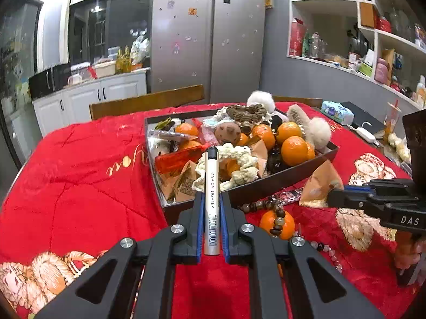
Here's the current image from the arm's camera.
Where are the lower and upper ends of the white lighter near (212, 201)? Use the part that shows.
(212, 255) and (212, 146)
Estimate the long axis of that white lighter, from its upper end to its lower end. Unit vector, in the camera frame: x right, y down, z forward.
[0.01, 0.88, -0.47]
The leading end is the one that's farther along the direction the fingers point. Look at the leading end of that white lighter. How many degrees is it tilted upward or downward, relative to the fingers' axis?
up by 45 deg
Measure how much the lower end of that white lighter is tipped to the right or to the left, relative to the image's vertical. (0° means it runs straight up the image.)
0 deg
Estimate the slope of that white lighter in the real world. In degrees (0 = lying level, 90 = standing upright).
26 deg
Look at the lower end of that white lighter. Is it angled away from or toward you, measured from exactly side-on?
toward
